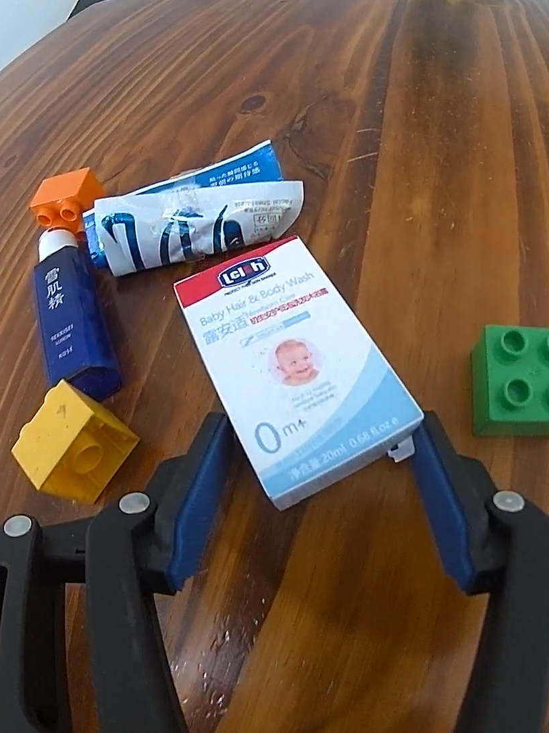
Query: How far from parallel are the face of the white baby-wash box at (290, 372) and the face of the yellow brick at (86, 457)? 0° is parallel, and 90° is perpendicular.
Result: 85°
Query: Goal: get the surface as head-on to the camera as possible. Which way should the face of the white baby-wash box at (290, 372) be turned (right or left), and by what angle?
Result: turn it 7° right
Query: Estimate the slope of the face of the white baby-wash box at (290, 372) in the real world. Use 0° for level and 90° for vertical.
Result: 3°
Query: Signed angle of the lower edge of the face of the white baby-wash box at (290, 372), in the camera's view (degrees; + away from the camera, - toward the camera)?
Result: -24
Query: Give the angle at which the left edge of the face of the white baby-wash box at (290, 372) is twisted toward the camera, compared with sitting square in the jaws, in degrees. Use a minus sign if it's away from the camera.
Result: -3
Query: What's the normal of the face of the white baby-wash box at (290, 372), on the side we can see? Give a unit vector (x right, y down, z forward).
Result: [-0.15, -0.42, -0.90]
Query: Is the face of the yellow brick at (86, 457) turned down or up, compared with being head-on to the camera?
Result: down
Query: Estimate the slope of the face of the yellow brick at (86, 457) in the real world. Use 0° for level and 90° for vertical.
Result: 85°
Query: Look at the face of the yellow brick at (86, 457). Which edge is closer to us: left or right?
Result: the left edge
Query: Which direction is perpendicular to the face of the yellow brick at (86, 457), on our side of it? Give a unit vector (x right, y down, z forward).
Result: [0.78, 0.45, -0.44]
